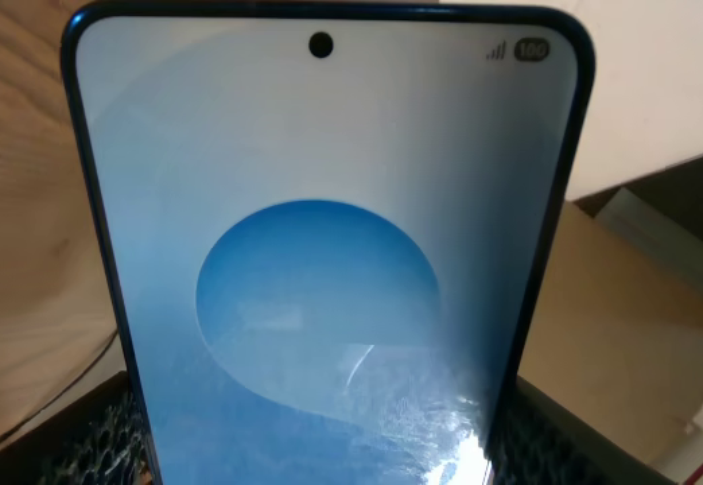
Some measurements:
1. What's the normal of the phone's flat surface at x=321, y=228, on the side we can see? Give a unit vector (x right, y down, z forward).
[0.02, 0.39, -0.92]
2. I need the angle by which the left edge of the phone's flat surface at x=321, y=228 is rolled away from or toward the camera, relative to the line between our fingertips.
2 deg away from the camera.
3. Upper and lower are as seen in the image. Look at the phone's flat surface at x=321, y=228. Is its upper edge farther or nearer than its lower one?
Nearer.
